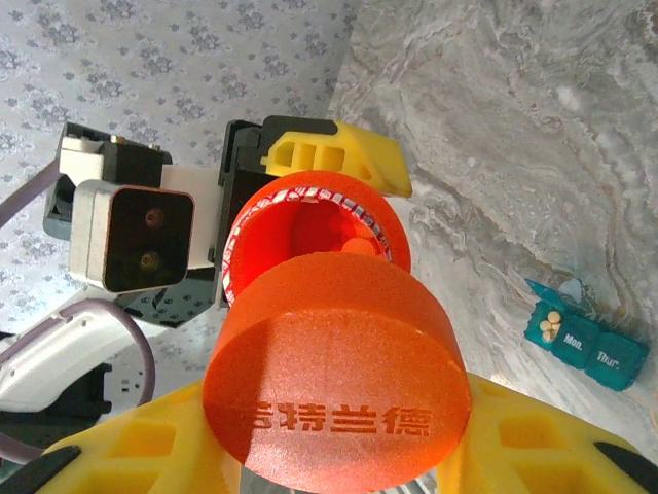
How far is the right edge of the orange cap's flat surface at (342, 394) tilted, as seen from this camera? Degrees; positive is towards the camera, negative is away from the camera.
0
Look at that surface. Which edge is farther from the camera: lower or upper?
The lower edge.
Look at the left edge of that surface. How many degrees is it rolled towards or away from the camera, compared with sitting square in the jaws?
Away from the camera by 2 degrees.
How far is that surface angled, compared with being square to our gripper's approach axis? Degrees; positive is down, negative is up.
-3
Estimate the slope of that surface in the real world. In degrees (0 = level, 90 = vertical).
60 degrees.
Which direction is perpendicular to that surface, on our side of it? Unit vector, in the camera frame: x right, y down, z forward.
x=-0.03, y=0.38, z=-0.92
